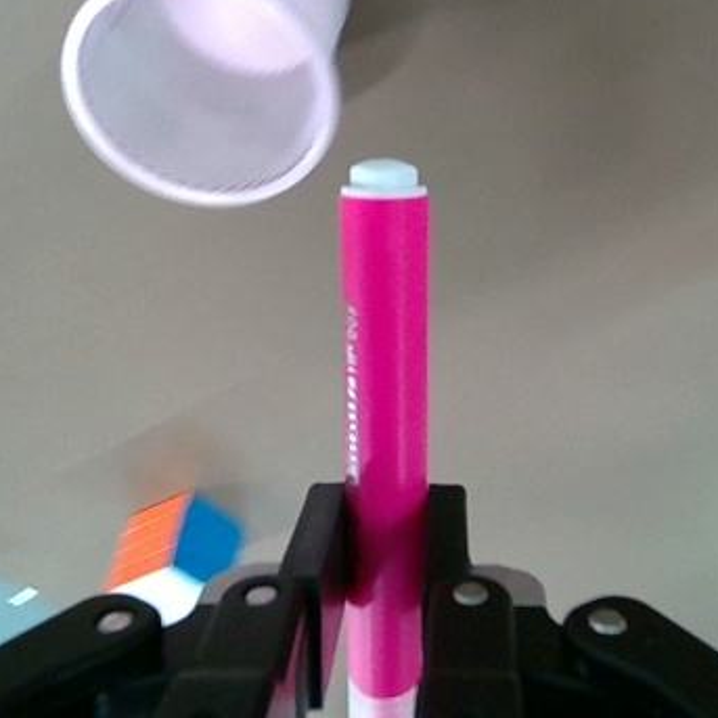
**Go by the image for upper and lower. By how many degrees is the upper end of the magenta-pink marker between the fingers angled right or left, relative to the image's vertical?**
0°.

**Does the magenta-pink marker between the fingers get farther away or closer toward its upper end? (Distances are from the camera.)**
Closer.

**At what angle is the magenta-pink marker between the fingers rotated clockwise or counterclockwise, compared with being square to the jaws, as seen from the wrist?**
2° clockwise.

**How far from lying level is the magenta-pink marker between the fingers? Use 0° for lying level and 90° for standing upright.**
27°.

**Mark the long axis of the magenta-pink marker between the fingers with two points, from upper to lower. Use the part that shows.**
(388, 160) and (385, 717)

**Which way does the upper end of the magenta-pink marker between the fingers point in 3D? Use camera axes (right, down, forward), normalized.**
x=-0.01, y=-0.93, z=-0.37

